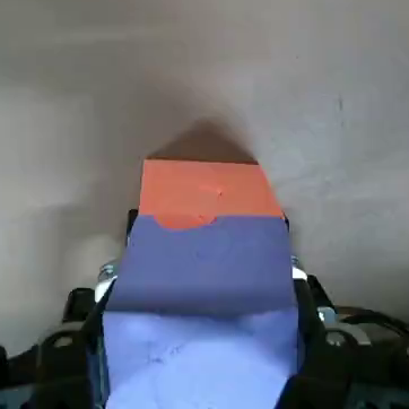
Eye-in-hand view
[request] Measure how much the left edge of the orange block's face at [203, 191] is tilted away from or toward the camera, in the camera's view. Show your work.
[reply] Normal (right, down, forward): [0.04, -0.90, -0.43]
Result: 6° toward.
